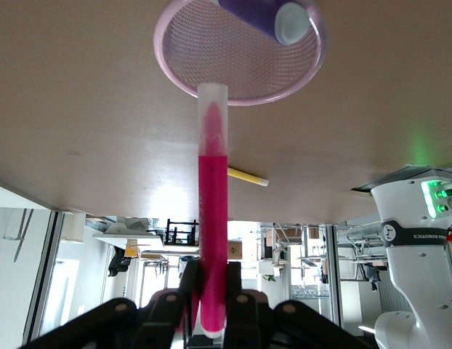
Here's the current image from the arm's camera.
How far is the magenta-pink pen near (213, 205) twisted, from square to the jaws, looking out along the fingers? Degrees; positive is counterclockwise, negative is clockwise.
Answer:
-1
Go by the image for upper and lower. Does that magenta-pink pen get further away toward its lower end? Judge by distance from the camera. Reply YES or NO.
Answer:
YES
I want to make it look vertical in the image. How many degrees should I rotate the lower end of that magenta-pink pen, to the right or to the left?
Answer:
0°
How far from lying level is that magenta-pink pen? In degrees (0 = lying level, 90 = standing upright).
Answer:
66°
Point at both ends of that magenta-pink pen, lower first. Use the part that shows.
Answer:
(214, 337) and (212, 83)
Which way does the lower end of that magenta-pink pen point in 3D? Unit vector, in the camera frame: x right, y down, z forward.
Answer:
x=0.00, y=1.00, z=0.09
